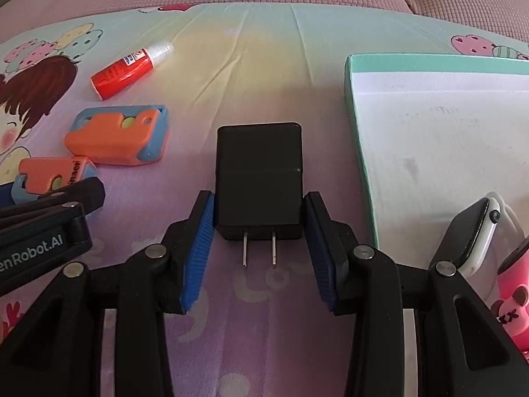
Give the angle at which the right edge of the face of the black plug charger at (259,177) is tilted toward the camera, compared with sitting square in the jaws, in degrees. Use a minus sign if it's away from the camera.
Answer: 6
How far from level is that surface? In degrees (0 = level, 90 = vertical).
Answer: 6°
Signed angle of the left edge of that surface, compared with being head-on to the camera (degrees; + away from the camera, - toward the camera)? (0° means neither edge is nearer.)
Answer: 5
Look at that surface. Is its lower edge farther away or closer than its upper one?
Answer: closer
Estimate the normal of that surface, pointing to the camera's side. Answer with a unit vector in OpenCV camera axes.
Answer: [-0.07, -0.34, -0.94]
